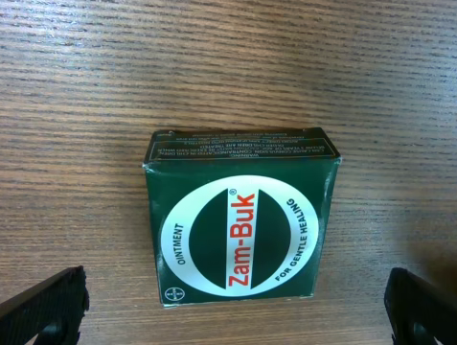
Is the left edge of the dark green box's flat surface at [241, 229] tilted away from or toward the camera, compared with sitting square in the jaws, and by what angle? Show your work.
Normal (right, down, forward): x=0.07, y=0.48, z=-0.88
Line between the fingertips: x=1.00, y=0.01, z=-0.03
Result: toward the camera by 6°
